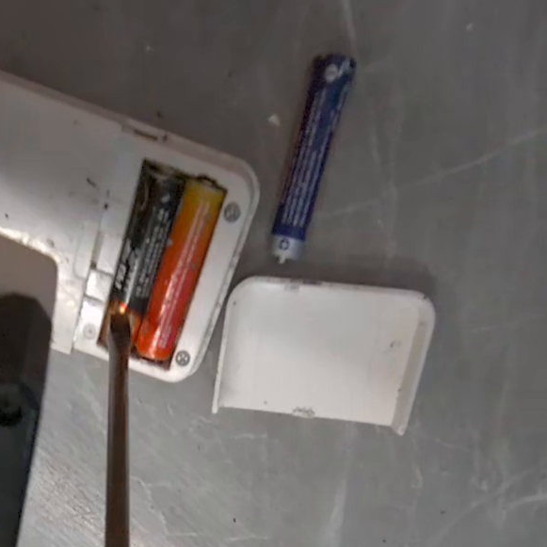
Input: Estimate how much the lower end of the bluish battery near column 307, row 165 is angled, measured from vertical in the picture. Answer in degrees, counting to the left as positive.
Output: 15
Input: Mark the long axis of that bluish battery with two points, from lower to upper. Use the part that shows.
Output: column 281, row 263 and column 336, row 53
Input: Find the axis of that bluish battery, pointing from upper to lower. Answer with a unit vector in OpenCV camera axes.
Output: [-0.24, 0.97, 0.07]
